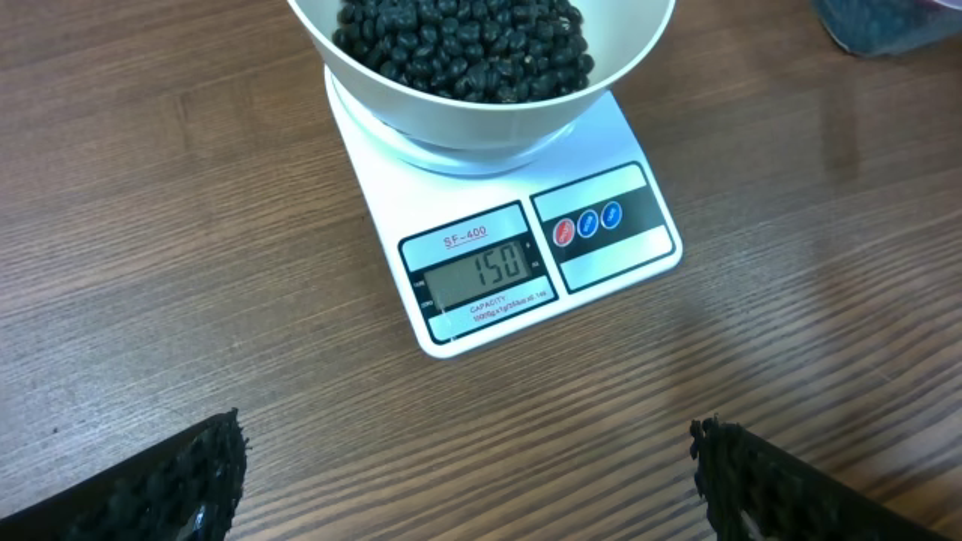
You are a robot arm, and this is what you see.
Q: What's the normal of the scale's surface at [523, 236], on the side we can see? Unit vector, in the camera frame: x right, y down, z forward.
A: x=0.15, y=-0.18, z=-0.97
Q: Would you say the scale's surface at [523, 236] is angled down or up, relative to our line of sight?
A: Up
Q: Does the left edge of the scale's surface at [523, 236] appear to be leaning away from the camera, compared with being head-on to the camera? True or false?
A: False
